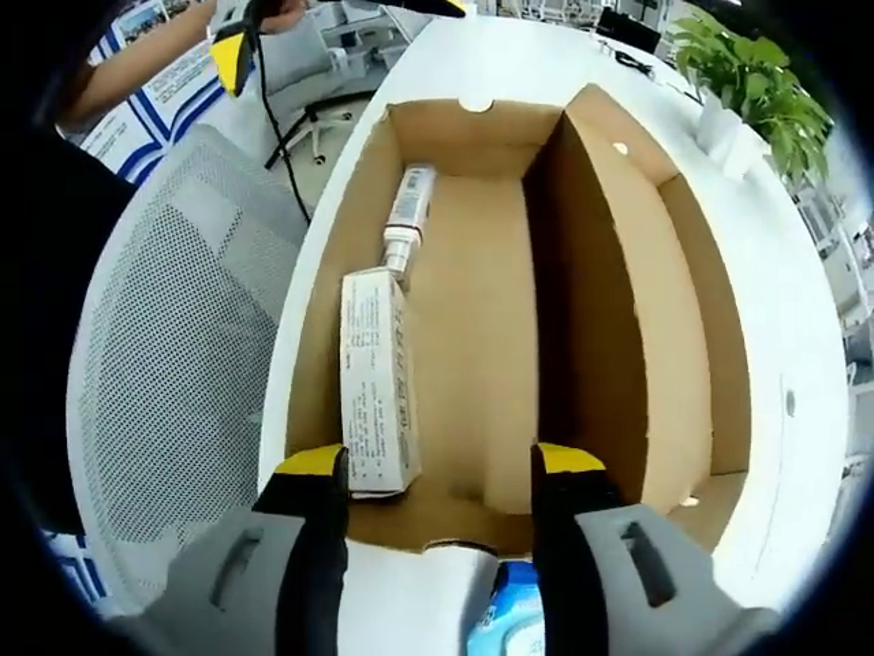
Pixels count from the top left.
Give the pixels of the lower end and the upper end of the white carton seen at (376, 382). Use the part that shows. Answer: (385, 495) and (373, 268)
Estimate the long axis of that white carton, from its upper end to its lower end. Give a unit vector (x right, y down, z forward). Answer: x=0.09, y=0.94, z=-0.32
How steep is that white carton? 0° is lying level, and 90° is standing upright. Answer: 2°
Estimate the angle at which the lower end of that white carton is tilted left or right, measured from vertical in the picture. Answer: right by 3°
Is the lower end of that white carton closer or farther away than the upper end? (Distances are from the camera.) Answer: closer
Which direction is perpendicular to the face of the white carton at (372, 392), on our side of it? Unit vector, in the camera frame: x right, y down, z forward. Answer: x=-0.03, y=-0.33, z=-0.94
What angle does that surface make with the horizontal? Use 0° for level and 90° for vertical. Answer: 4°
